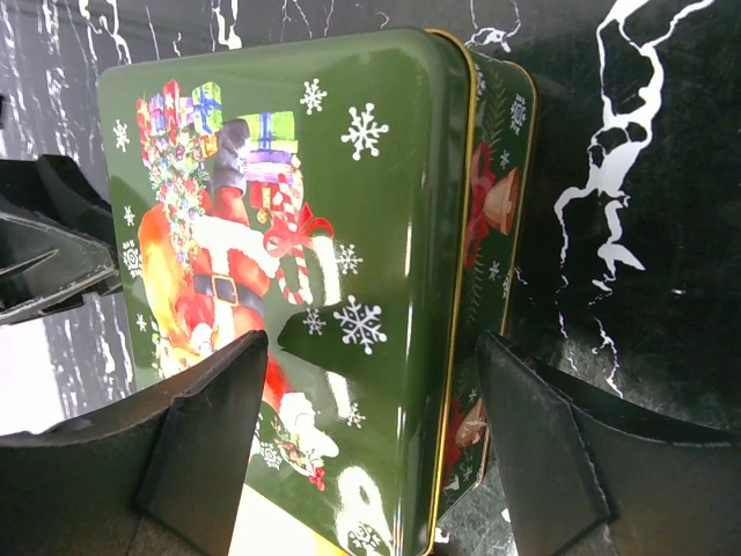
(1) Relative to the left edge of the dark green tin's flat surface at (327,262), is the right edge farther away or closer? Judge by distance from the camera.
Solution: closer
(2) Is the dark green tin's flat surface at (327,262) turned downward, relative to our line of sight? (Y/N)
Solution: Y
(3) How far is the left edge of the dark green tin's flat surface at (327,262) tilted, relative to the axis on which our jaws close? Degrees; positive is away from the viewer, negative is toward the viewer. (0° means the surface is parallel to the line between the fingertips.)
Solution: 35
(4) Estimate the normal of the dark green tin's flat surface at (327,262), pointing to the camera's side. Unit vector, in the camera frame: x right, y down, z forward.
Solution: (-0.58, 0.21, -0.79)
